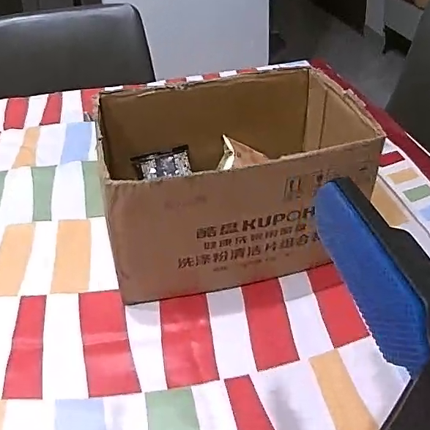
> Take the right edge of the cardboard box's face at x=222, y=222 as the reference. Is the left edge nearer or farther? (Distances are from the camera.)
Nearer
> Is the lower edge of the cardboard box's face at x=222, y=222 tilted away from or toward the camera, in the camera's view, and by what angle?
Away from the camera by 46 deg
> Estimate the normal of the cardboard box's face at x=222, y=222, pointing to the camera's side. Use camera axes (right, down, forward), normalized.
x=0.24, y=0.68, z=-0.69
